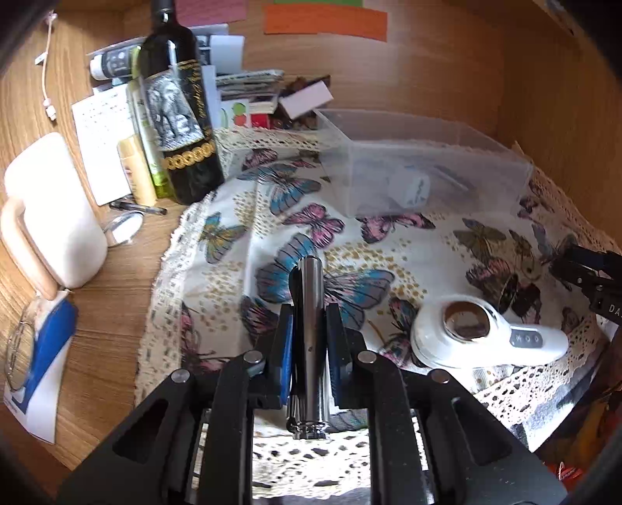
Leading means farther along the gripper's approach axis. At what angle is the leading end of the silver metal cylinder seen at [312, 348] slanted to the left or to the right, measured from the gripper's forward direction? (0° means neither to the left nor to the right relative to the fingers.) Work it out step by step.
Ends: upper [312, 256]; lower [311, 438]
Axis, lower to upper (right, down, forward): (0.00, -0.75, 0.66)
Fingers: (-0.01, -0.27, 0.96)
Result: to the right by 1 degree

